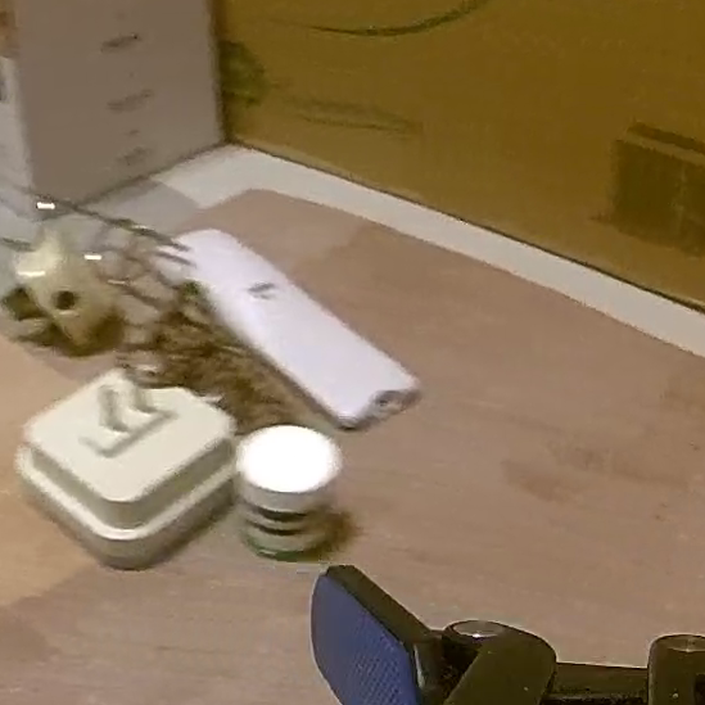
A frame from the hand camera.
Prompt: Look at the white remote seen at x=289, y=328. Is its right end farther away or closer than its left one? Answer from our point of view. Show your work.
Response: Ends: right x=394, y=423; left x=182, y=234
Axis, left to right (right, down, forward): x=0.64, y=0.55, z=-0.53
Result: Closer

